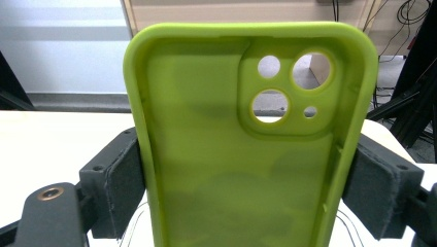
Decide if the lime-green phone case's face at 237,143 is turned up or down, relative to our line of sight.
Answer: down
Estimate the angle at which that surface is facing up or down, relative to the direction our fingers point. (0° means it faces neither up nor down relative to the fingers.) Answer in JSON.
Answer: {"direction": "down", "degrees": 4}
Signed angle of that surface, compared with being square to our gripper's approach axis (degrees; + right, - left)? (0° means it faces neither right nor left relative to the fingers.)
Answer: -2
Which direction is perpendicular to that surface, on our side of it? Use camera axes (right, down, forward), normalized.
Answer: x=-0.04, y=0.36, z=-0.93
